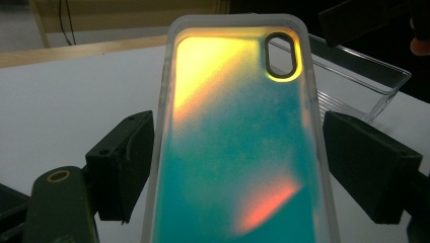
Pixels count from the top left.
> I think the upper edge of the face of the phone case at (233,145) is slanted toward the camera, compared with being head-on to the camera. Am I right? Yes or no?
No.
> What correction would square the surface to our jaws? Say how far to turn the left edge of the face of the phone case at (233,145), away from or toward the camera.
Turn it toward the camera by 3°.
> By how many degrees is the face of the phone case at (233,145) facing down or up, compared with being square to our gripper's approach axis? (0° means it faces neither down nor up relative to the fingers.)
Up by 36°.
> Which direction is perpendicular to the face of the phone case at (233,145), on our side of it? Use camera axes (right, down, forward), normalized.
[-0.05, -0.32, -0.95]
